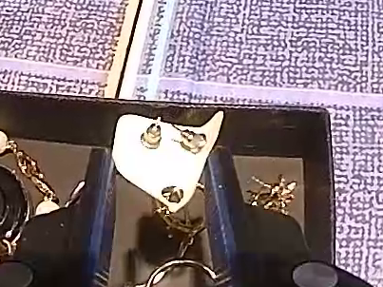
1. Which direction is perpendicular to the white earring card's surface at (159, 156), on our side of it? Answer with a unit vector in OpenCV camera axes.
(0.06, -0.35, -0.94)
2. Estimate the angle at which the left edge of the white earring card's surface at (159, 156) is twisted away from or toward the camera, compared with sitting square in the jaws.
0°
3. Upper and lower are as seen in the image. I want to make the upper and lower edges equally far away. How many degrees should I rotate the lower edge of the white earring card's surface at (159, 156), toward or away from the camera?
turn it 19° away from the camera
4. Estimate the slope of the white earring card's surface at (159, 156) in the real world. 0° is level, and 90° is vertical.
6°
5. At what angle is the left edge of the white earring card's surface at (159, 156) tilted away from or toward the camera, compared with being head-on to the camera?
1° toward the camera
